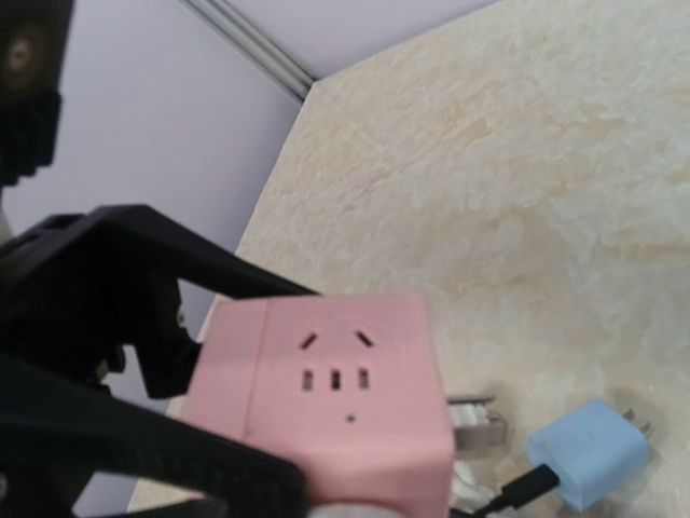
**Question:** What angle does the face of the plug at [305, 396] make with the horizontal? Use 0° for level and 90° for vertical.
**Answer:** 44°

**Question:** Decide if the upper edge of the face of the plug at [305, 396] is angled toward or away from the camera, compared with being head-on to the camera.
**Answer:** away

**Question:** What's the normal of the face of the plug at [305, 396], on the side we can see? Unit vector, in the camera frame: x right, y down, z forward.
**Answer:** (-0.04, -0.86, -0.51)

